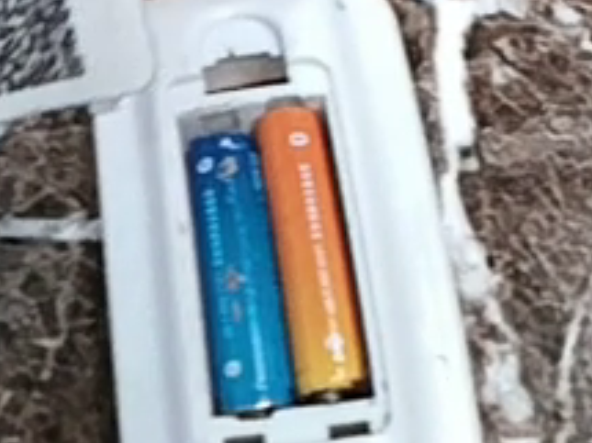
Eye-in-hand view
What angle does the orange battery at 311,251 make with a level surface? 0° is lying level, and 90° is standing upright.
1 deg
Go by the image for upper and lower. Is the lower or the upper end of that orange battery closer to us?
Lower
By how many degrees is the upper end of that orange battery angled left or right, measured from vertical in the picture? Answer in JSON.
{"direction": "left", "degrees": 10}
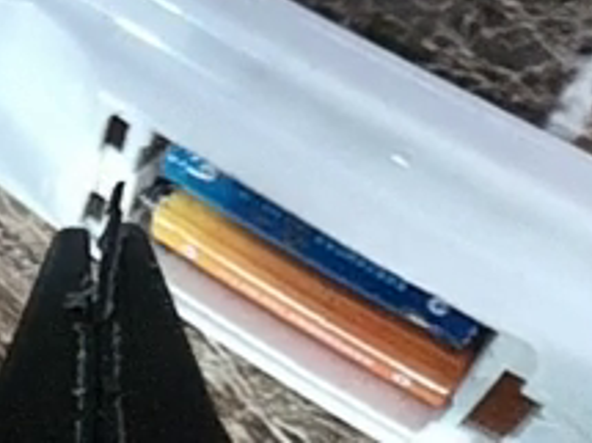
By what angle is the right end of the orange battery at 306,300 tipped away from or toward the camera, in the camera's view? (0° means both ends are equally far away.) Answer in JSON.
{"direction": "toward", "degrees": 5}
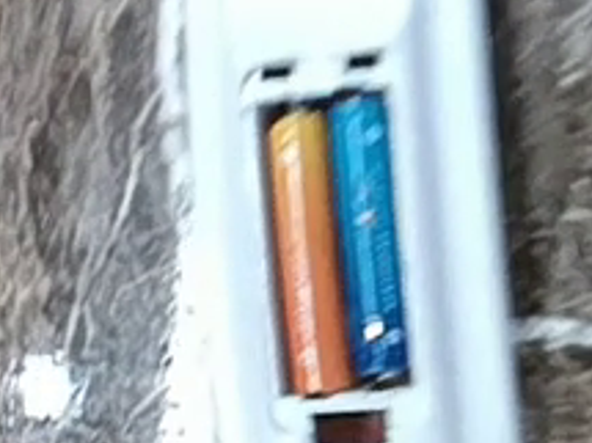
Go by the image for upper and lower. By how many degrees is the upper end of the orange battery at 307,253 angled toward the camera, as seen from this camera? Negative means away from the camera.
-2
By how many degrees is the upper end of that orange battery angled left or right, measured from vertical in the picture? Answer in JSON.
{"direction": "left", "degrees": 5}
